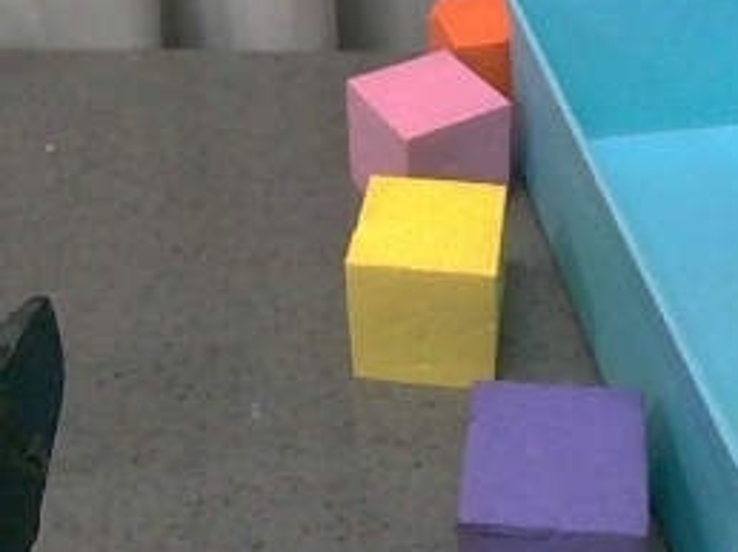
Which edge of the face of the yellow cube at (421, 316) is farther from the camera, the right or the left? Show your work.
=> Normal (right, down, forward): (-0.17, 0.69, -0.70)
Result: left
